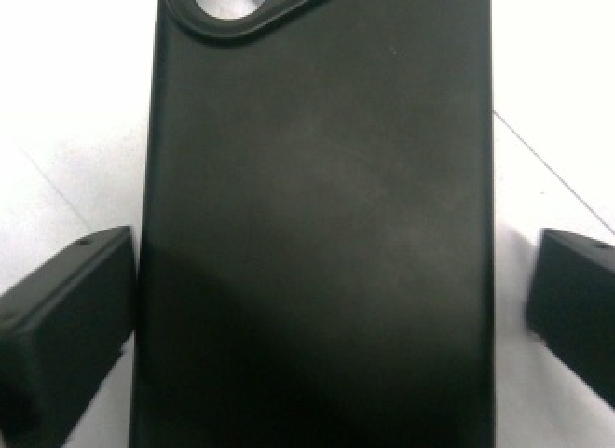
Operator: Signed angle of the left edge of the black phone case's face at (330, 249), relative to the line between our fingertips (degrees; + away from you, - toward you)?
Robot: 4
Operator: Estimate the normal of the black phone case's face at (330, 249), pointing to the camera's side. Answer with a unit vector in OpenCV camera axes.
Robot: [-0.02, -0.03, -1.00]
